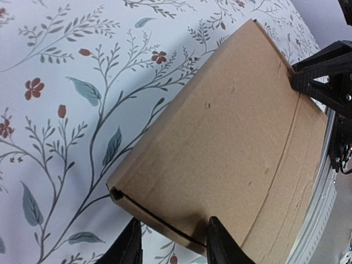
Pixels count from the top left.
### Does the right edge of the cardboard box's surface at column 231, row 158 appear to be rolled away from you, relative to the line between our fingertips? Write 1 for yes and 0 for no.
1

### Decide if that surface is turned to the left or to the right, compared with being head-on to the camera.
to the right

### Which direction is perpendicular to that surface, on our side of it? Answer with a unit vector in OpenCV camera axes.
(0.41, -0.16, -0.90)

